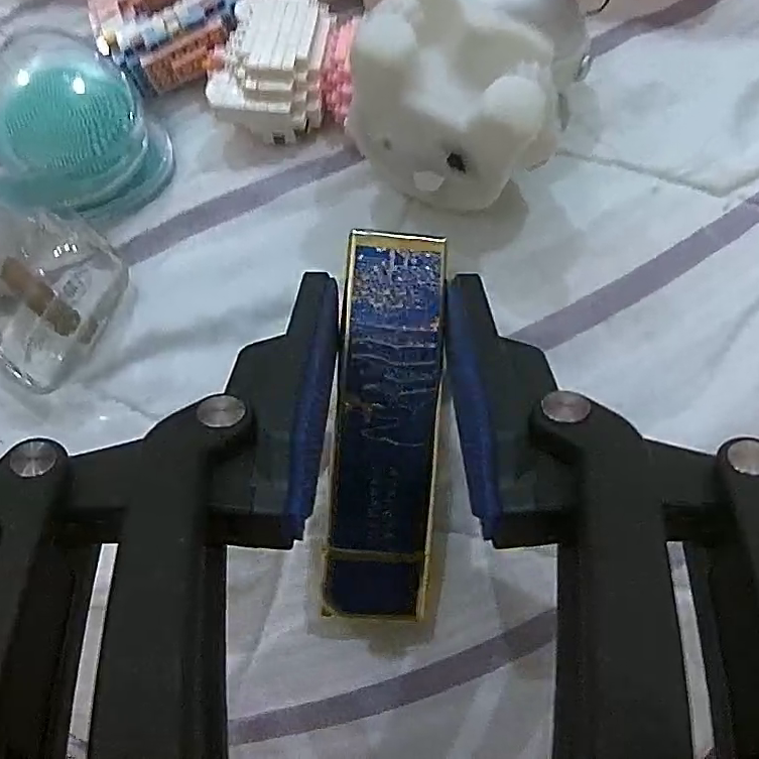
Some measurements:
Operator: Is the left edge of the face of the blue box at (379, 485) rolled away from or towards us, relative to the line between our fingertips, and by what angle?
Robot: 1° away from us
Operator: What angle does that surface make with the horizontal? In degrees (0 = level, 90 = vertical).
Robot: 9°
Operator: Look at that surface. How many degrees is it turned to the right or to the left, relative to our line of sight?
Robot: 2° to the left
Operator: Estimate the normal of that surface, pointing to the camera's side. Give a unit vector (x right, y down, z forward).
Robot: [-0.03, -0.06, -1.00]
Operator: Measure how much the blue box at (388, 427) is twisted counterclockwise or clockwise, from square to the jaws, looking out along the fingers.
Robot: 4° clockwise
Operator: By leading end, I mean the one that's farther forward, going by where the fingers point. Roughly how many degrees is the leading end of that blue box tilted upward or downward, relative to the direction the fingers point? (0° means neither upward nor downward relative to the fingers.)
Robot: 49° upward
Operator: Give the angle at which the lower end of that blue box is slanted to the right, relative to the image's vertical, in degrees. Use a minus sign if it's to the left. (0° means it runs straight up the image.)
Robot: -3
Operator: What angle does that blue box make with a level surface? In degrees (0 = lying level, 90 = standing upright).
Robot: 7°
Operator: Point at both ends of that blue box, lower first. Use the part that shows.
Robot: (377, 618) and (399, 233)
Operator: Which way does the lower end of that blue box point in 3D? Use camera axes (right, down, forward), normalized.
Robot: [-0.06, 1.00, -0.06]
